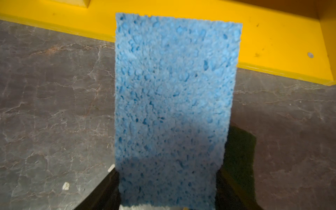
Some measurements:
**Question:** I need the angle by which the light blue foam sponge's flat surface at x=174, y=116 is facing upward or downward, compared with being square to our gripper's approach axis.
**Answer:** 22° up

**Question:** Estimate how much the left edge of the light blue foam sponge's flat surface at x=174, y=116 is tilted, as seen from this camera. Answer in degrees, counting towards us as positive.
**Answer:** 5

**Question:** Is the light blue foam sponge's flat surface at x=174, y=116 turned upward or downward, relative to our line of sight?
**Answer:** down

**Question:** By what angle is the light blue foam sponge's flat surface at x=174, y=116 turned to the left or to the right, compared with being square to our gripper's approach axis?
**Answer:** 1° left

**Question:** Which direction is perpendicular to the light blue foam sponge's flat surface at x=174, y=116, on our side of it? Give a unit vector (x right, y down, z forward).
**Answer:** (0.02, 0.11, -0.99)

